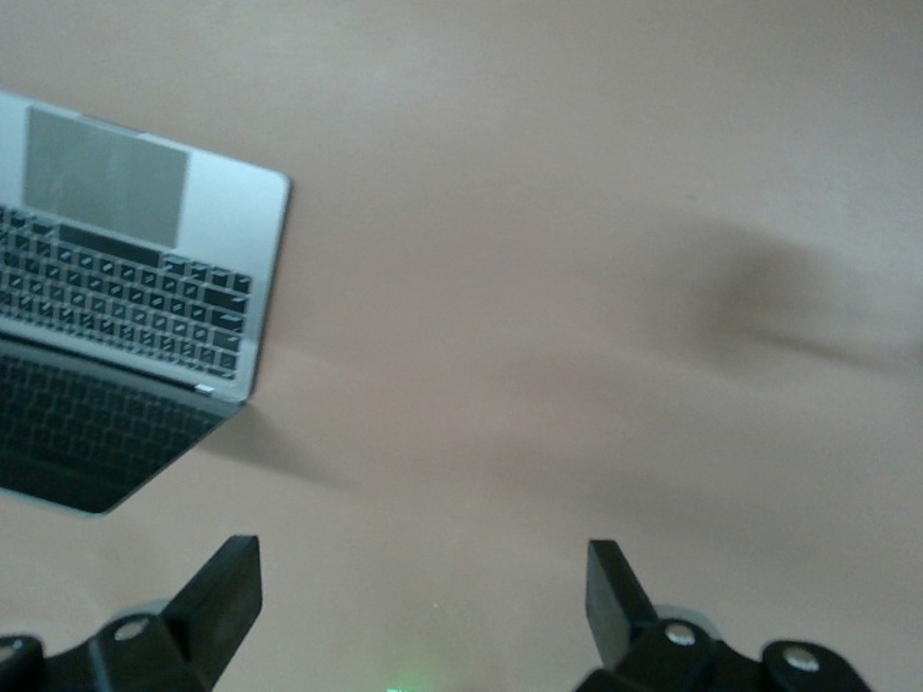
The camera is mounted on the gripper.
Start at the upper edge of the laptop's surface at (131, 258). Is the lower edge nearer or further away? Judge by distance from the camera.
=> Further away.
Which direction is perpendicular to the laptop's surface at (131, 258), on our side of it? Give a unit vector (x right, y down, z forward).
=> x=-0.06, y=0.26, z=-0.96
